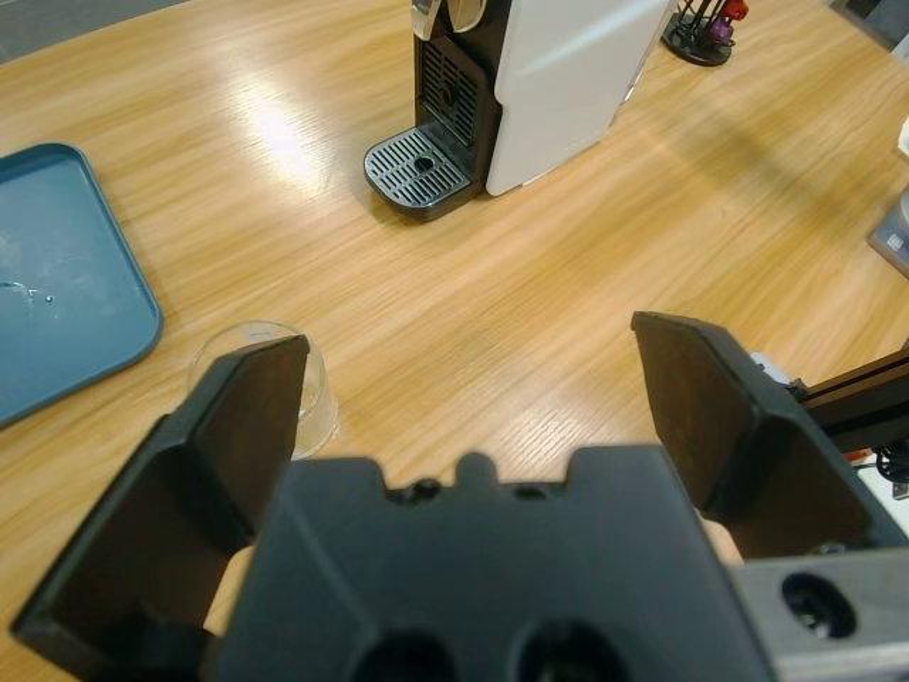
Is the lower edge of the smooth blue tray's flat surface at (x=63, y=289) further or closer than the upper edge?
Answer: Closer
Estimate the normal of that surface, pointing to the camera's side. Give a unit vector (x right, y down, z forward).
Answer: x=0.13, y=-0.43, z=-0.90
